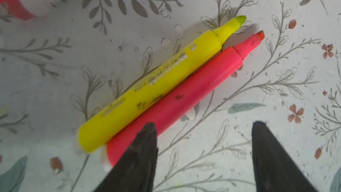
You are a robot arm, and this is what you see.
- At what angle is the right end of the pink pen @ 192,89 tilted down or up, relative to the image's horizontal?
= 37° up
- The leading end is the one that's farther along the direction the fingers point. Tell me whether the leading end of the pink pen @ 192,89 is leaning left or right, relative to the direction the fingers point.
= right
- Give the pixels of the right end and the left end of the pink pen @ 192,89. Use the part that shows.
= 265,34 and 99,158
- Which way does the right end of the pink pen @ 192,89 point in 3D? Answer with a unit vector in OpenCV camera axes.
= (0.84, -0.54, -0.09)
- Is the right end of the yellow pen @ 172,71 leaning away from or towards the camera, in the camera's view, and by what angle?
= 1° towards the camera
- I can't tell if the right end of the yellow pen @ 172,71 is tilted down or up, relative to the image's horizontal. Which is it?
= up
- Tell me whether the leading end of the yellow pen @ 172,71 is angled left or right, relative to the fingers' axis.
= right
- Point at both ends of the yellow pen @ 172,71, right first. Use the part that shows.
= 245,16 and 77,143
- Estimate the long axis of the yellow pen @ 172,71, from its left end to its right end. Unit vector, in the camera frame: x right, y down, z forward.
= (0.82, -0.57, -0.08)
